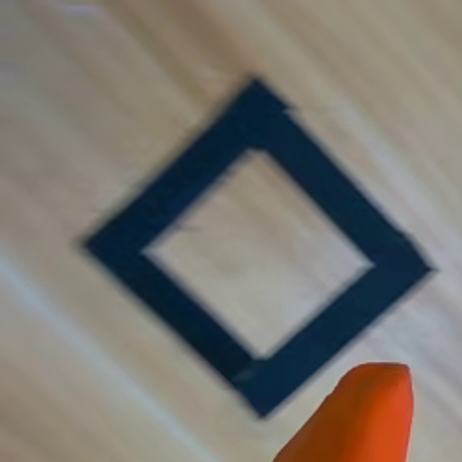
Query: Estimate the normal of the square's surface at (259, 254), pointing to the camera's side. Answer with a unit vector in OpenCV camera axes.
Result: [-0.39, 0.09, -0.92]
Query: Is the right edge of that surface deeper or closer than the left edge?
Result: closer
